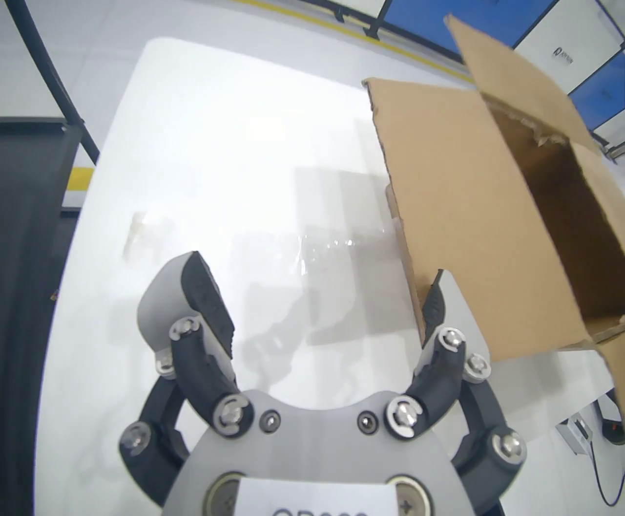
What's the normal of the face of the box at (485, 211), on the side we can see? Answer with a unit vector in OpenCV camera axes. x=0.12, y=-0.29, z=-0.95
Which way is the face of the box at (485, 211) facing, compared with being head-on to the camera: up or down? up
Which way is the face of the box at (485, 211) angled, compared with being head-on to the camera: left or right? right
